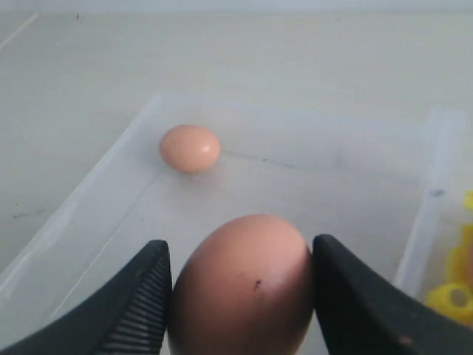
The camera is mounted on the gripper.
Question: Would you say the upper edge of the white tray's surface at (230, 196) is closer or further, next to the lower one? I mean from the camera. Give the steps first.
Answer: Normal (right, down, forward): (-0.24, -0.59, -0.77)
Result: further

